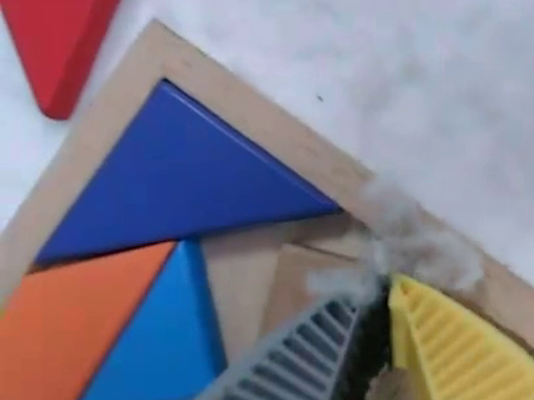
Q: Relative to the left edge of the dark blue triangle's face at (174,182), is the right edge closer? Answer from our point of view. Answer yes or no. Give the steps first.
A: Normal (right, down, forward): x=-0.31, y=0.00, z=-0.95
Result: yes
